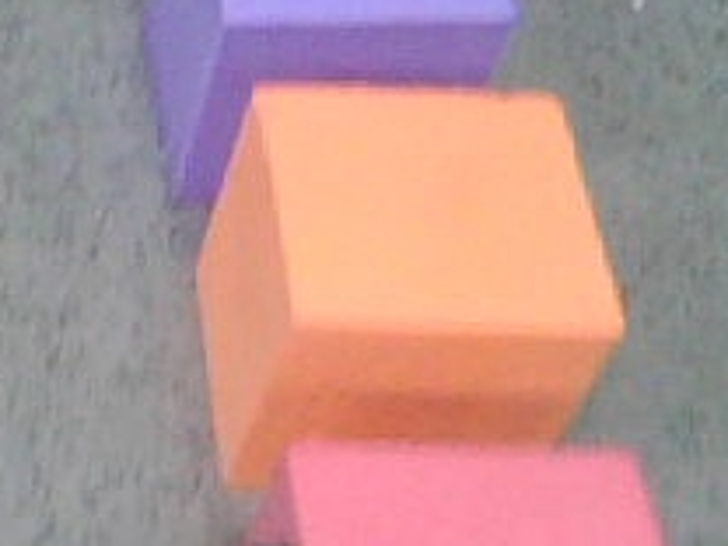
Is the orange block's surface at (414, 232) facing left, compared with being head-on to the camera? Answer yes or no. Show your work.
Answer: Normal (right, down, forward): [0.23, -0.62, -0.75]
Result: No.
